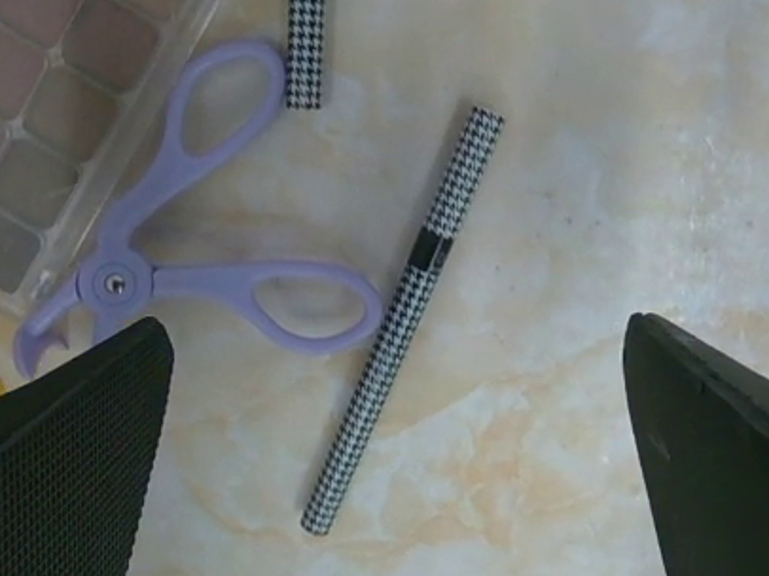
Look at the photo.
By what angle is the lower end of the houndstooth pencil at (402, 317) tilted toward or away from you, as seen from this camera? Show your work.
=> Ends: lower (312, 533); upper (488, 110)
Axis, upper to lower (right, down, forward): x=-0.37, y=0.90, z=0.24
Result: away by 16°
